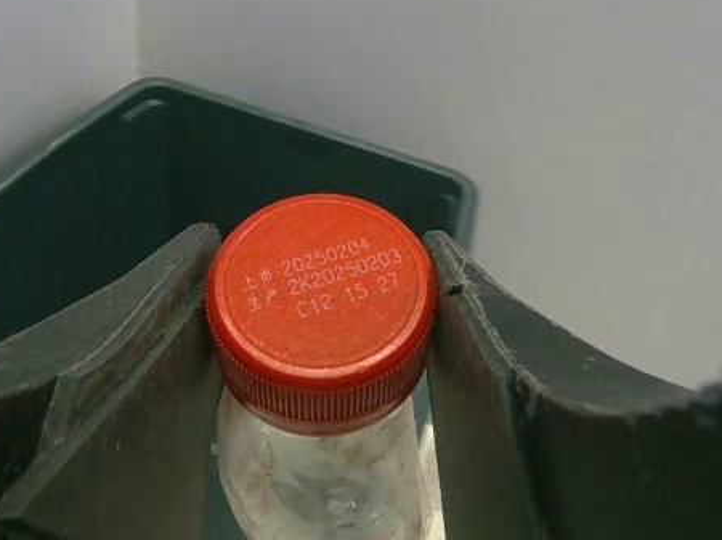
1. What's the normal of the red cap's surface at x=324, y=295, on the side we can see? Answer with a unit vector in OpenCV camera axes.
x=0.01, y=-0.59, z=-0.81
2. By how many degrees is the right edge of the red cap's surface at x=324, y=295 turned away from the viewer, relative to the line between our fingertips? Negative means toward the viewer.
0
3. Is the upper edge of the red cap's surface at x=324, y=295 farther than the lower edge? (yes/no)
Yes
